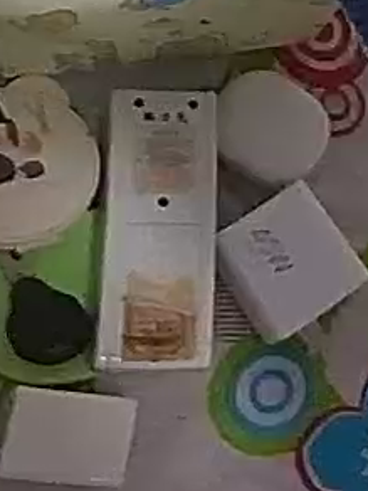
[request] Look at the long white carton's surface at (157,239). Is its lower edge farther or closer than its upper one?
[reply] closer
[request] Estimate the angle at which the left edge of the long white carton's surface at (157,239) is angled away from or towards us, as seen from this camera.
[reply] towards by 13°
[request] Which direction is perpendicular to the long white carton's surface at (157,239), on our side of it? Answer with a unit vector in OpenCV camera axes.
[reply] (0.24, -0.22, -0.95)
